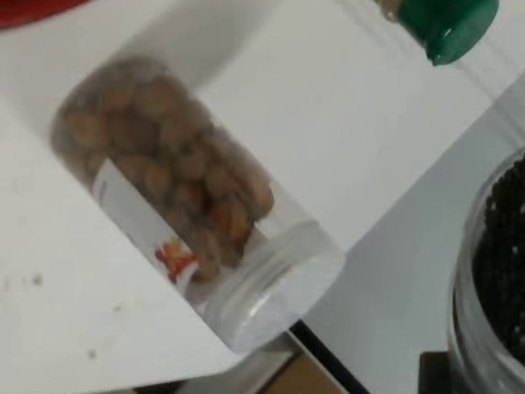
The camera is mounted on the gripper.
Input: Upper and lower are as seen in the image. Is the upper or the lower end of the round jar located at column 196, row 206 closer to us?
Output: lower
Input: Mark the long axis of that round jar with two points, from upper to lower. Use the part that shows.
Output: column 83, row 82 and column 297, row 318
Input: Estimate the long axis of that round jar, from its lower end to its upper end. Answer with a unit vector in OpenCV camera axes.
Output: x=-0.62, y=-0.69, z=0.36
